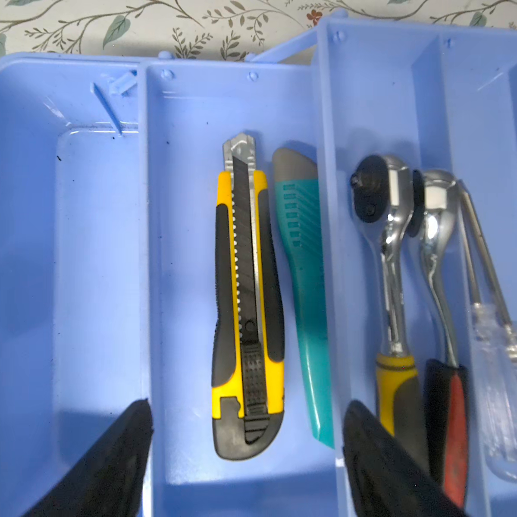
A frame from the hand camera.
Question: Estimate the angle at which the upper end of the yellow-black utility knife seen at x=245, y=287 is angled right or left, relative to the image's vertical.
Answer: Left by 1°.

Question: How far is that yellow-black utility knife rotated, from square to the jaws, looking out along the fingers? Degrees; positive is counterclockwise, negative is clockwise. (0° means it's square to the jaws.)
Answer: 2

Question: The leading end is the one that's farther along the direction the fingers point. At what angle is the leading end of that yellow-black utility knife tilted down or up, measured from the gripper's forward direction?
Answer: Up by 55°.

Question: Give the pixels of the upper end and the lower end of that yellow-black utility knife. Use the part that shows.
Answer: x=241, y=133 and x=249, y=459

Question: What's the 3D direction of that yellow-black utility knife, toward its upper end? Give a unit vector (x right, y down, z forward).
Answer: (-0.03, -0.99, 0.12)

